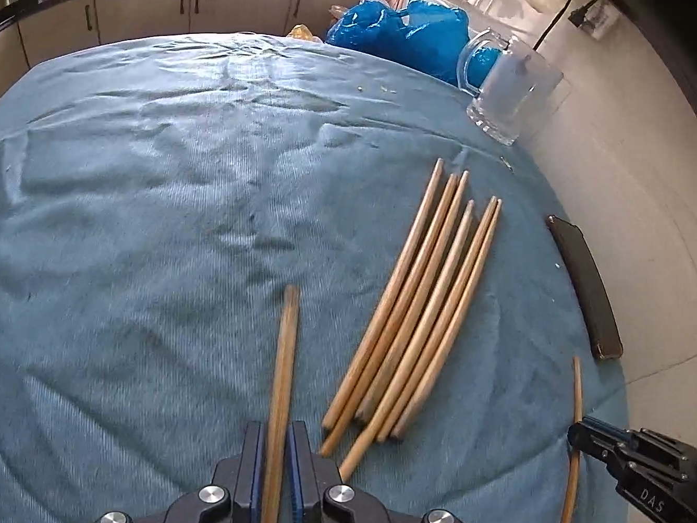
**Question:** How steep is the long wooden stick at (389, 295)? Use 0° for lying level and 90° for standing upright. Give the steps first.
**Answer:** Ends: upper (442, 159); lower (325, 428)
Axis, lower to upper (right, down, forward): [0.39, -0.67, 0.64]
Up: [0.35, -0.53, -0.77]
Result: 0 deg

